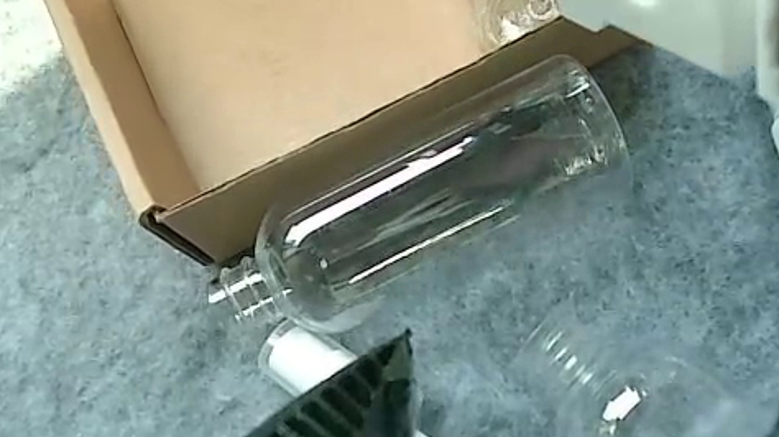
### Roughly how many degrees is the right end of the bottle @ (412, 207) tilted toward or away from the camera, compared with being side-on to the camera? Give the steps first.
Ends: right (599, 90); left (225, 324)
Axis, left to right (right, down, forward): x=0.85, y=-0.53, z=-0.03
Result: 0°.

